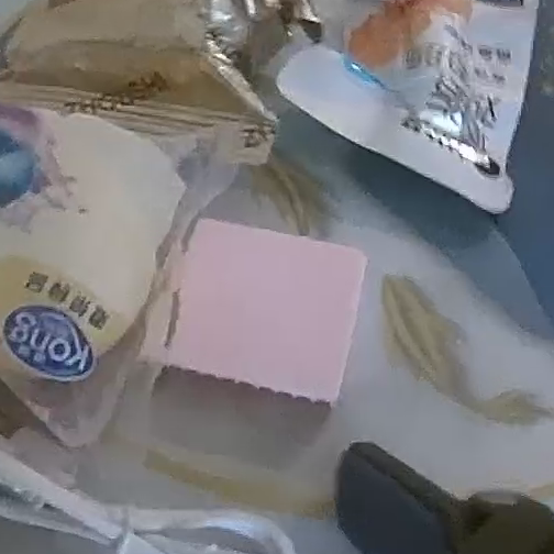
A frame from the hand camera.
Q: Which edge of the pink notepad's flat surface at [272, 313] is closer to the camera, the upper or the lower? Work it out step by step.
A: Normal (right, down, forward): [0.10, -0.59, -0.80]
Result: The lower edge.
